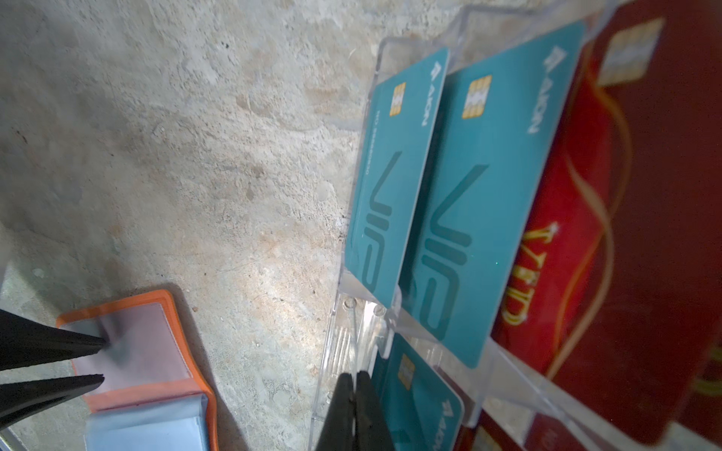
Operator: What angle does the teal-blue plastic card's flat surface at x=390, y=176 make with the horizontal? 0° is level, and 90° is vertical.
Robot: 58°.
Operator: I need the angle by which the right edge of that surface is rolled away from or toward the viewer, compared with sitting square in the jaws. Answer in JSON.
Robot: {"direction": "toward", "degrees": 64}
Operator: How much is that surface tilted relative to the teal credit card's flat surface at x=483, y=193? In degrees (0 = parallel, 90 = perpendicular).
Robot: 0°.
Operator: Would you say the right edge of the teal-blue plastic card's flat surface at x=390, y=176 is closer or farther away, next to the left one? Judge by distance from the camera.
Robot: Closer.
